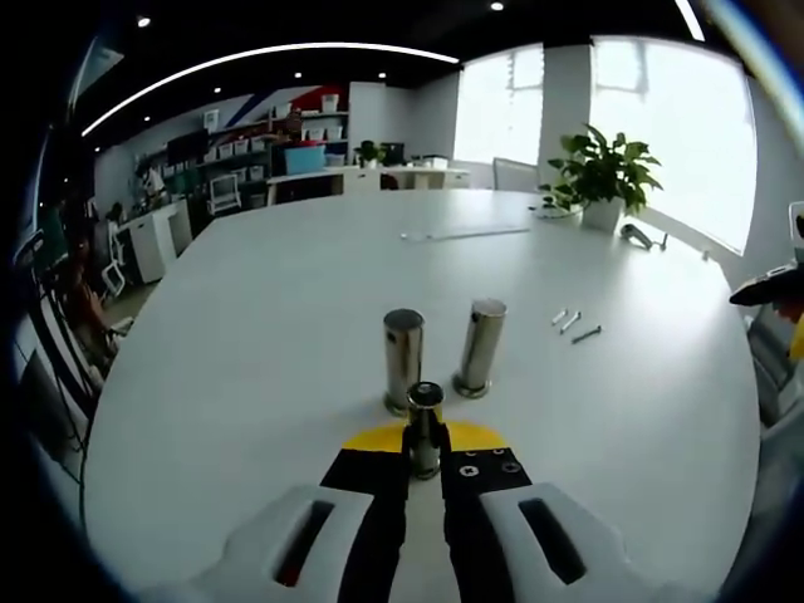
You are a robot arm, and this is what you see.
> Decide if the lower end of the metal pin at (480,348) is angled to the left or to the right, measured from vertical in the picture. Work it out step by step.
Ends: lower (465,397); upper (492,299)
Result: To the left.
